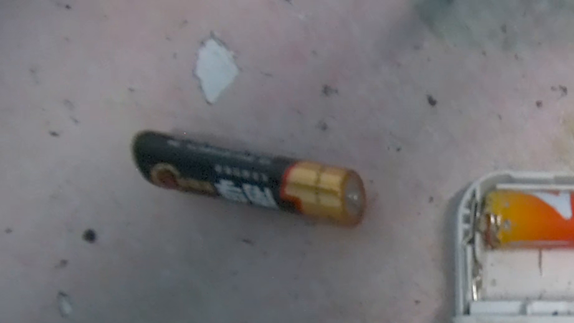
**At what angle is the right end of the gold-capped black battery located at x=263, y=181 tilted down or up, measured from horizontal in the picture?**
down by 12°

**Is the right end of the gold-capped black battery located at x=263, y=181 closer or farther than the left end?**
closer

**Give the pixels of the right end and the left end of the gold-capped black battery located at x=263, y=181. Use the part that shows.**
x=365, y=202 and x=131, y=153

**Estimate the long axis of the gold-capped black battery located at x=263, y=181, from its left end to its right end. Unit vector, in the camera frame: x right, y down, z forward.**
[0.81, 0.06, -0.58]

